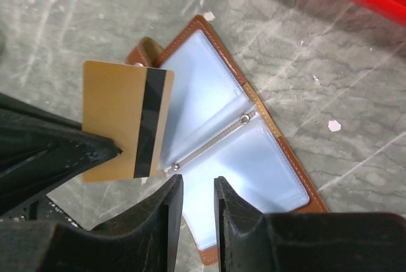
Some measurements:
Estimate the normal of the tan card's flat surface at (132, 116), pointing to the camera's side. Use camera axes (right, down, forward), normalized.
(0.45, 0.49, -0.74)
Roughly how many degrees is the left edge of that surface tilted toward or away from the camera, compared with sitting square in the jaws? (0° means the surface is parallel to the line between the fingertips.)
28° toward the camera.
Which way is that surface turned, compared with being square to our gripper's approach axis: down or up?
Up.
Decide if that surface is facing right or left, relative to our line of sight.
Right.
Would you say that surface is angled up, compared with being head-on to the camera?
Nope.
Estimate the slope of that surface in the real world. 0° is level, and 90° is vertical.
59°.
